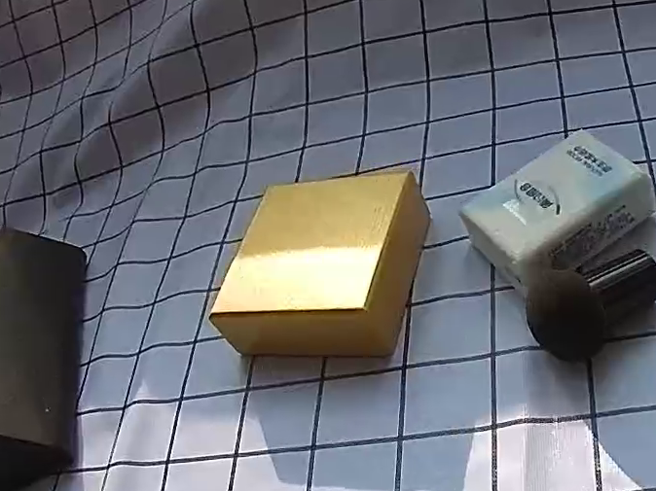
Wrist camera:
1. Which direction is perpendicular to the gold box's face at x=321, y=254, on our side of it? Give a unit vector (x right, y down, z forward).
(-0.39, -0.65, -0.65)
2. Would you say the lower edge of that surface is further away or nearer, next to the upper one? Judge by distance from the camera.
Nearer
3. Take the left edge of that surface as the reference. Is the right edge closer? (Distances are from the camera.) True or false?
True
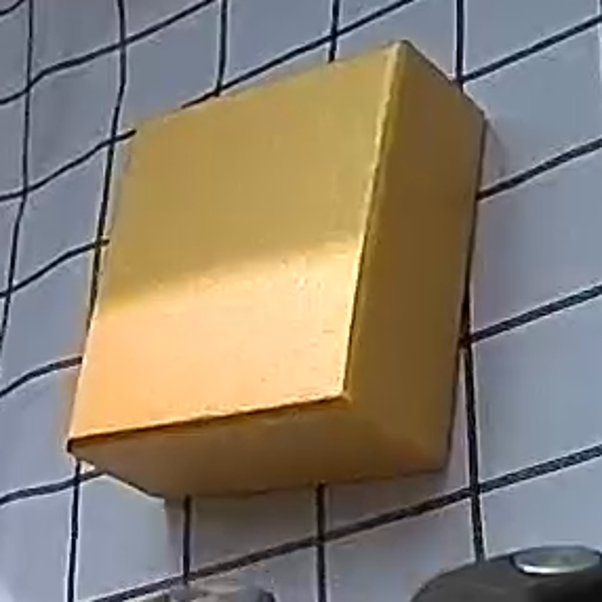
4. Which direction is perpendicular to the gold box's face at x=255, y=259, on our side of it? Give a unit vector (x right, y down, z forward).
(-0.62, -0.43, -0.66)
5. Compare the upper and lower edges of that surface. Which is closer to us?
Lower
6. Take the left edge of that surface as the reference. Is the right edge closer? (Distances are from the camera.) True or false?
True
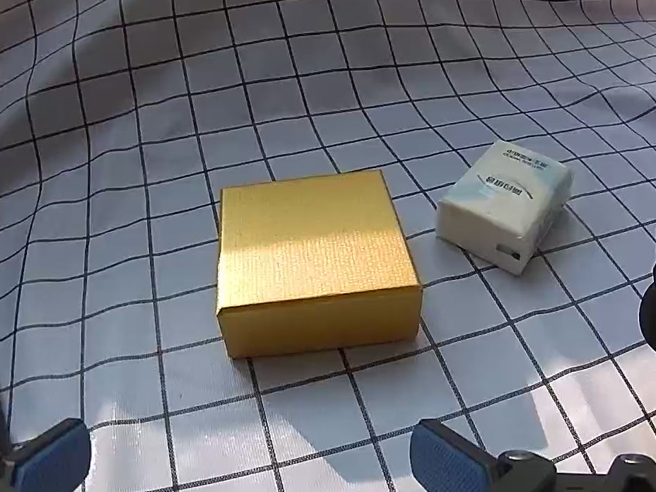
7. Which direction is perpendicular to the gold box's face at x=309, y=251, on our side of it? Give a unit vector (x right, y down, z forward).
(-0.05, -0.73, -0.69)
